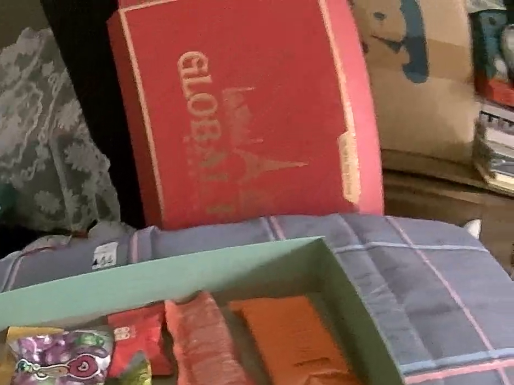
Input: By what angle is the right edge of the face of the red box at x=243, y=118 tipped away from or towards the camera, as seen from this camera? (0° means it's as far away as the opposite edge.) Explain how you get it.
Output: Normal (right, down, forward): (-0.03, 0.11, -0.99)
Result: 3° towards the camera.
